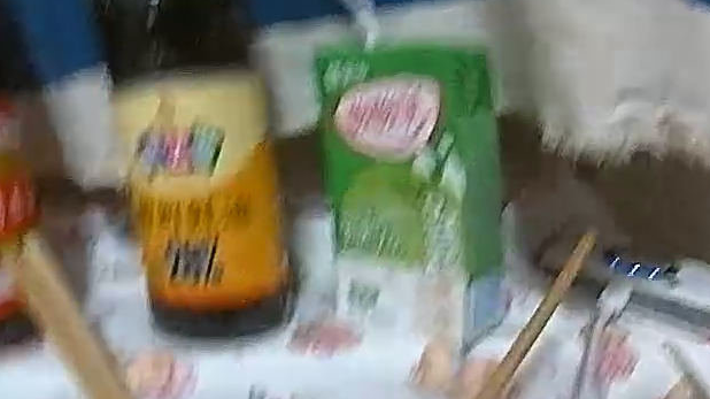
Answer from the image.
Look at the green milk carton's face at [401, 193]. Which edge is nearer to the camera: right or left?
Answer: Right
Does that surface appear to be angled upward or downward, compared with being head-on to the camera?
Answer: Down
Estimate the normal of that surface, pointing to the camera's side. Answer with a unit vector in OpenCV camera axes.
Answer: x=-0.54, y=0.15, z=-0.83
